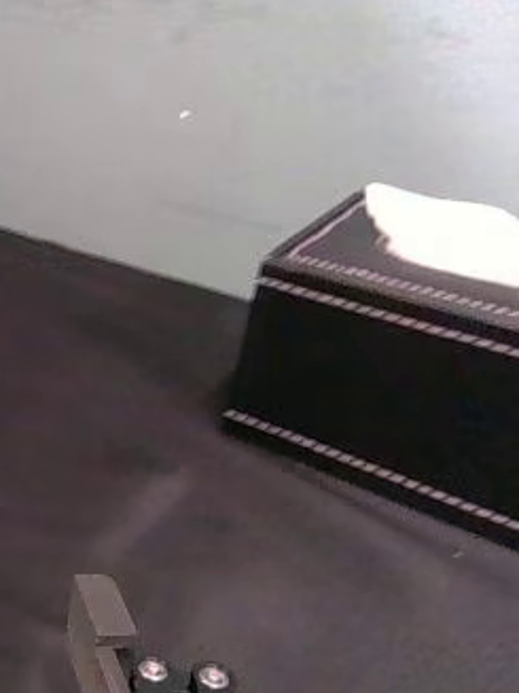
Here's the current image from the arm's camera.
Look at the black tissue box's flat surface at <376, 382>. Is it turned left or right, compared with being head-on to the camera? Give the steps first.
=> Normal (right, down, forward): (-0.39, 0.36, -0.85)
Result: Left
